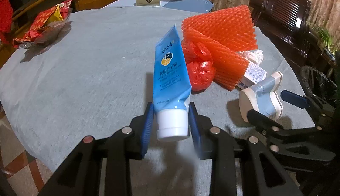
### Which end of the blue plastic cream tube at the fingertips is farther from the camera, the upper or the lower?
the upper end

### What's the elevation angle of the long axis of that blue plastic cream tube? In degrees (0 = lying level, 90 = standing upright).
9°

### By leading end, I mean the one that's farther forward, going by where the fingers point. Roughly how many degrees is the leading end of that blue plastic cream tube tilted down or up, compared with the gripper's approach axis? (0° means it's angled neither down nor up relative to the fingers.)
38° up

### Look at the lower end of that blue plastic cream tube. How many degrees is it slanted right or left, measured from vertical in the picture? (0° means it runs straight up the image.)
2° right

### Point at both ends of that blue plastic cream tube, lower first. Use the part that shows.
(173, 141) and (169, 25)

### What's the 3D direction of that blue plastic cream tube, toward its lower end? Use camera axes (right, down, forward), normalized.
(0.02, 0.90, -0.44)

